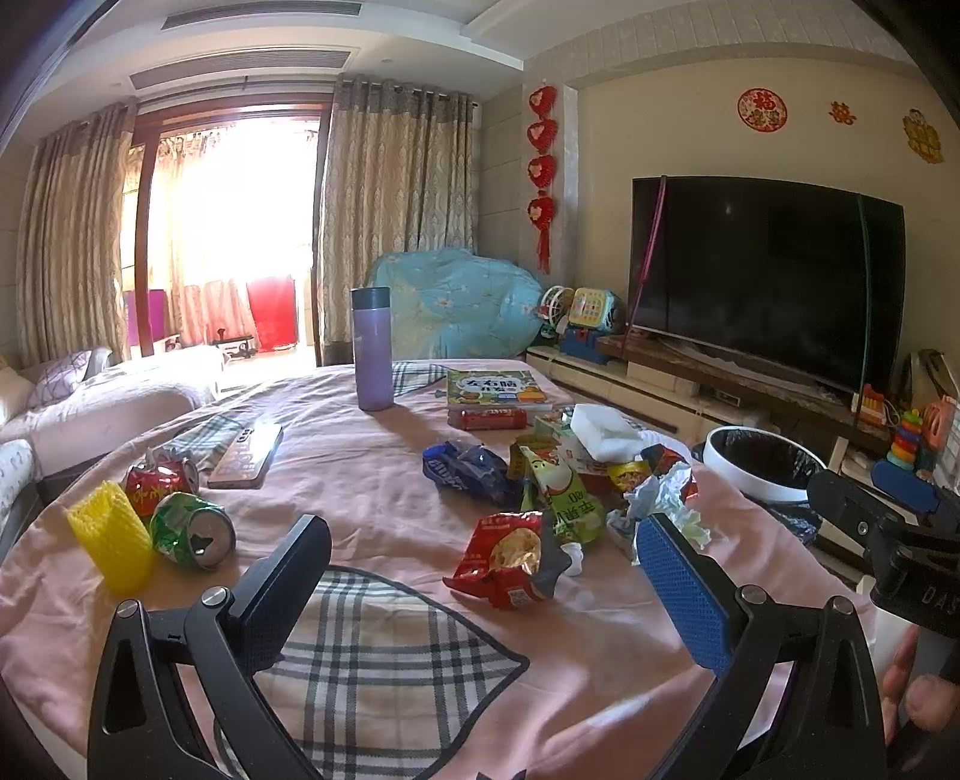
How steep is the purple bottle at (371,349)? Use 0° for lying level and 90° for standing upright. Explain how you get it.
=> Ends: upper (369,287); lower (376,410)
Axis, lower to upper (right, down, forward): x=-0.02, y=-0.97, z=-0.23
Up: x=0.02, y=-0.94, z=-0.33
Result: 83 degrees
